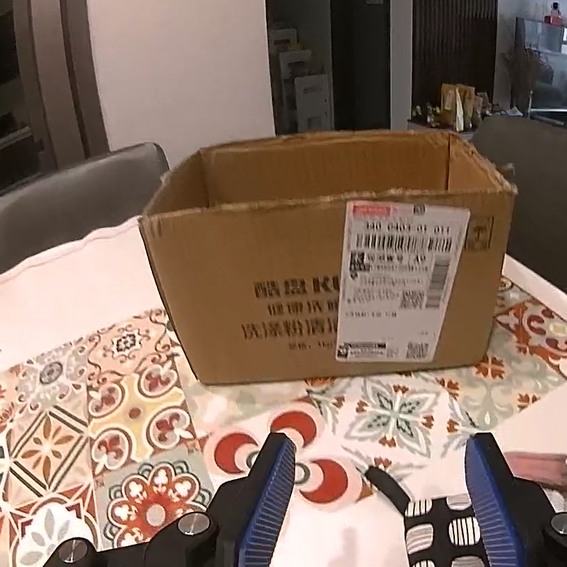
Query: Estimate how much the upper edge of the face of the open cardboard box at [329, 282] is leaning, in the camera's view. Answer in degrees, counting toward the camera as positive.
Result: 35
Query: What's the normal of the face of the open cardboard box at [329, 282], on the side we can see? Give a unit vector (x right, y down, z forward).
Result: (-0.07, 0.58, -0.81)
